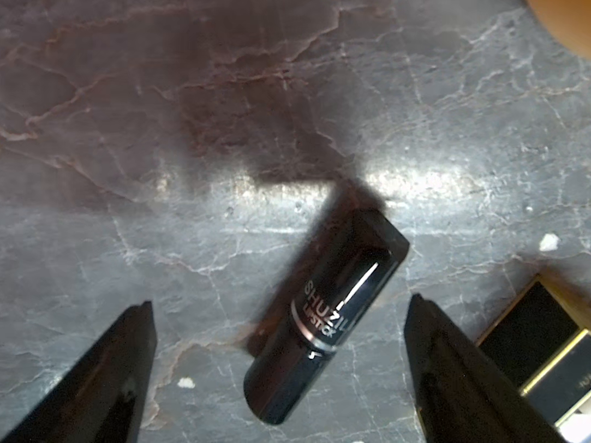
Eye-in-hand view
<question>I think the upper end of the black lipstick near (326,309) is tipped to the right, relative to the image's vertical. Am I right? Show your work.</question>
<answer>Ends: upper (386,218); lower (255,415)
Result: yes</answer>
